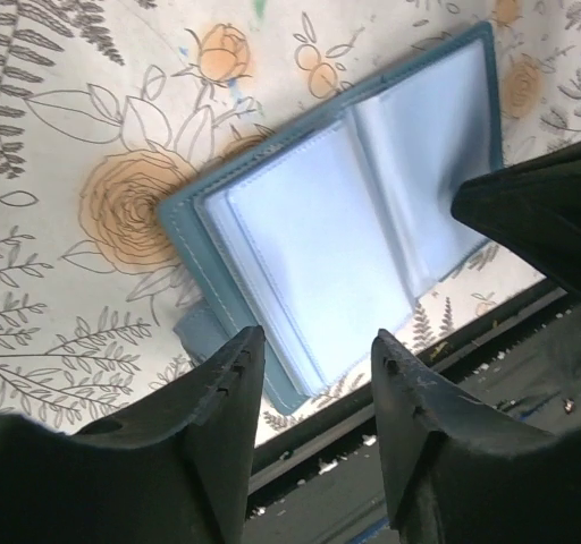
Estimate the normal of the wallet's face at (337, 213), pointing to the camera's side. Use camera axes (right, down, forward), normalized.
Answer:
[0.50, 0.25, -0.83]
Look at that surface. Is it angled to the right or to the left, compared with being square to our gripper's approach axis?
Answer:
right
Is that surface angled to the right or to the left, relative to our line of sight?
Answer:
right
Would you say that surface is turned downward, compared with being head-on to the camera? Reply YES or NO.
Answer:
YES
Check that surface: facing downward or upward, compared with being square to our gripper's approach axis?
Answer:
up
